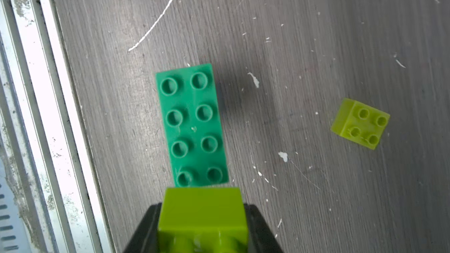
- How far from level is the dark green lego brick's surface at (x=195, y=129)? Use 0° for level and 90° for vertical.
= 5 degrees.
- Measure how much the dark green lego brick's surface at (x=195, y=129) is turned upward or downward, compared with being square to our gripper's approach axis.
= Upward by 23 degrees.
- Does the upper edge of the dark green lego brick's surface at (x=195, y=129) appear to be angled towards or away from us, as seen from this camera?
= Towards us.
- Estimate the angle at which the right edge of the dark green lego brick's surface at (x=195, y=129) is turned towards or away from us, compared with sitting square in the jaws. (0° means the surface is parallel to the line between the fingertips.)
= 0 degrees.
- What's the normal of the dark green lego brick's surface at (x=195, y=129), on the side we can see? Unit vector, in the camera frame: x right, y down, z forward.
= x=0.07, y=0.22, z=-0.97
